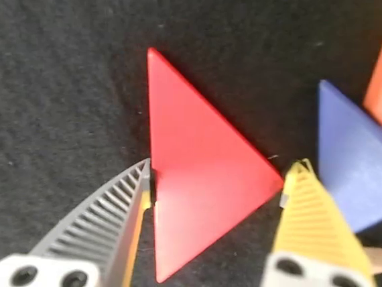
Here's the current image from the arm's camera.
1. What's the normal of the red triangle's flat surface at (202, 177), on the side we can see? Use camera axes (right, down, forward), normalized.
[0.00, 0.42, -0.91]
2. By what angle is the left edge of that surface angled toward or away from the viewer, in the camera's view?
2° toward.
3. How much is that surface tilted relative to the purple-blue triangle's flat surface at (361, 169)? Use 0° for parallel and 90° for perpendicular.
38°.
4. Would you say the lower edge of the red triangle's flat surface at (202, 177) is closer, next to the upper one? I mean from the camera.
No.
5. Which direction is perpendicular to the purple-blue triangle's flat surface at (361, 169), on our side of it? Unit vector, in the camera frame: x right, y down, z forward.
[-0.62, 0.38, -0.68]
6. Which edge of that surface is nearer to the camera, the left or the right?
Right.
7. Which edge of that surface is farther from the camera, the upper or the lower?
Lower.
